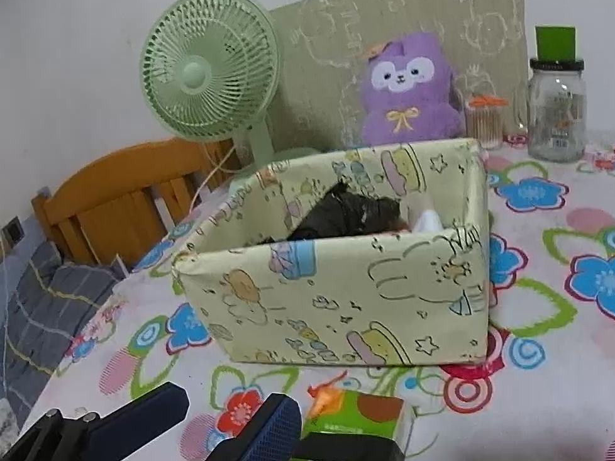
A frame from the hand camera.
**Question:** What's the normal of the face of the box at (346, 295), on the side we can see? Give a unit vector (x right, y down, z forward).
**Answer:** x=-0.32, y=0.53, z=-0.79

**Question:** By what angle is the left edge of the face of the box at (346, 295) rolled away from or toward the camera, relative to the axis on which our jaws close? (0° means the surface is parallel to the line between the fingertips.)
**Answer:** 1° away

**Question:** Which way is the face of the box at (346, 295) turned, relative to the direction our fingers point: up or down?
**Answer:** down

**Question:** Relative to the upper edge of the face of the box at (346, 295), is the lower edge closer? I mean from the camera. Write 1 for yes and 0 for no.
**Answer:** 0

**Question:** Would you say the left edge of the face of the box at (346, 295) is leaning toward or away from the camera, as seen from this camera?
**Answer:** away

